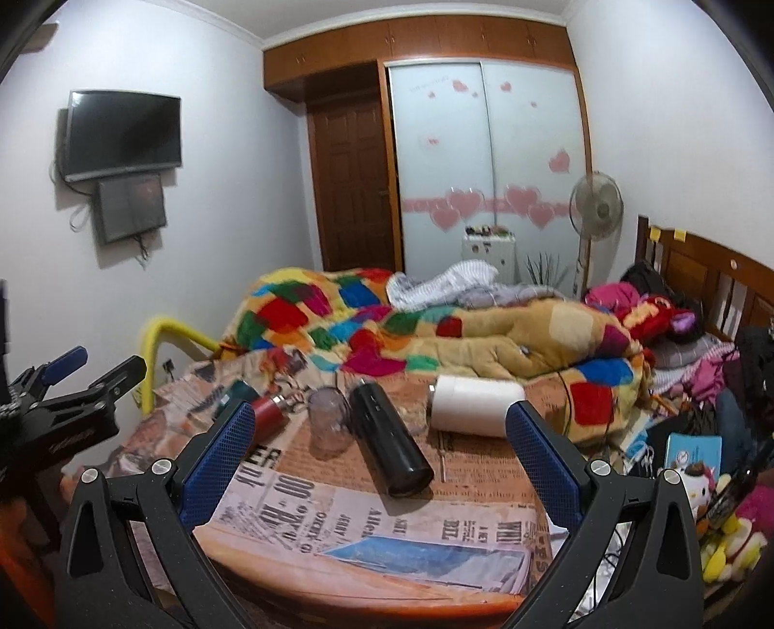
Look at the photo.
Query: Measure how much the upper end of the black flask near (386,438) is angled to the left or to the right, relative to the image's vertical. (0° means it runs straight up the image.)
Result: 28 deg left
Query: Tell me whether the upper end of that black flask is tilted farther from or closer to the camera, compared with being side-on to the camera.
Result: Farther
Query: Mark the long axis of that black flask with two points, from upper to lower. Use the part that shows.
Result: (357,382) and (416,493)
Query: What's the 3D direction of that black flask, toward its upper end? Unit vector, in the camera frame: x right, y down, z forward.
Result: (-0.37, -0.38, 0.85)
